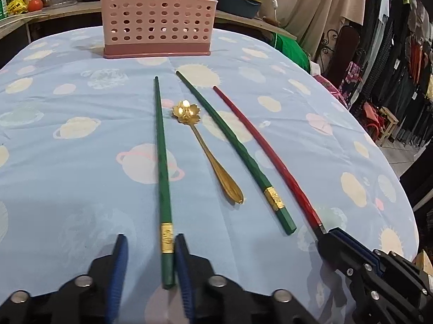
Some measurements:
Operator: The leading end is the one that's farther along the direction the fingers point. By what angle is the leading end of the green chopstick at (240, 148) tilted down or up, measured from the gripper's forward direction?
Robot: 38 degrees up
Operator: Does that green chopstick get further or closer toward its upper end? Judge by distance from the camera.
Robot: further
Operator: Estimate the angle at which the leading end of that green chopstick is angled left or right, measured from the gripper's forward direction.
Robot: 20 degrees left
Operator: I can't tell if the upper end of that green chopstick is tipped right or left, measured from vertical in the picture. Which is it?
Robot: left
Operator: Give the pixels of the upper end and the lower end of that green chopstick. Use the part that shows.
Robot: (176, 71) and (292, 233)
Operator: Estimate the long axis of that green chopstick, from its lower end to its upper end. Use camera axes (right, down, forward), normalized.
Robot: [-0.44, -0.72, 0.54]
